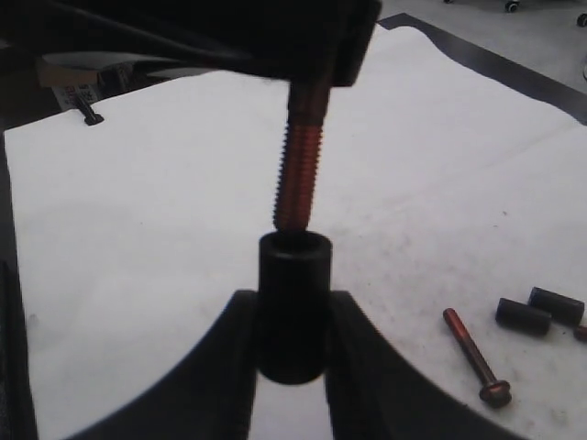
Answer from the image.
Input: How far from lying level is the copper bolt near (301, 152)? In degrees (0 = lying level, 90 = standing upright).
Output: 62°
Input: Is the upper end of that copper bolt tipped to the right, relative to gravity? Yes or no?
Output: yes
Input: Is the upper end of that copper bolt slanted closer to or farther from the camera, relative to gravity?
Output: farther from the camera
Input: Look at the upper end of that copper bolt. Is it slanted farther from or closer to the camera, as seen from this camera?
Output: closer to the camera
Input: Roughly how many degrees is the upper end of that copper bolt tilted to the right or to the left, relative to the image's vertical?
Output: 7° to the right
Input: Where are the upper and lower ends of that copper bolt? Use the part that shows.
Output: (311, 68) and (291, 232)
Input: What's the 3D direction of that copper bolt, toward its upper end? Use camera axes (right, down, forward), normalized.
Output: [0.11, -0.94, -0.32]
